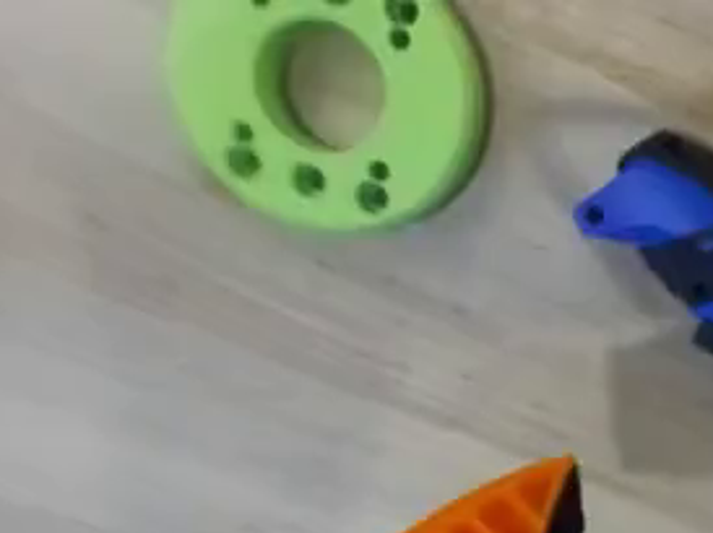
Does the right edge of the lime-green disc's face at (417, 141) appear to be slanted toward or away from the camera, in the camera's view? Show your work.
Normal (right, down, forward): (-0.32, 0.14, -0.94)
Result: Toward the camera.
